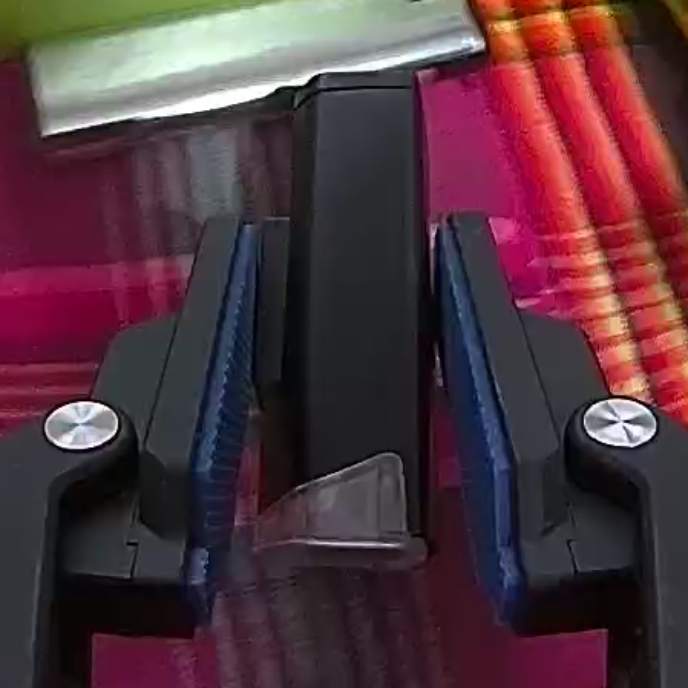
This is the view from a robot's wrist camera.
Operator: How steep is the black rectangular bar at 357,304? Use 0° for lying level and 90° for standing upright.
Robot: 4°.
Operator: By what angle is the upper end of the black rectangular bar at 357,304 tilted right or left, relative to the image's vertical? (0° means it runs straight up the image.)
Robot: Right by 6°.
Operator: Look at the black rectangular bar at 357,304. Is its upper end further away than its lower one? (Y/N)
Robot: Y
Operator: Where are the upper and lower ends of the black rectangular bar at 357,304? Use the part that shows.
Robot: 379,69 and 333,537
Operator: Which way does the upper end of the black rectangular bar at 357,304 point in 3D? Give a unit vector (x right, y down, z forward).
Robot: (0.10, -0.96, 0.28)
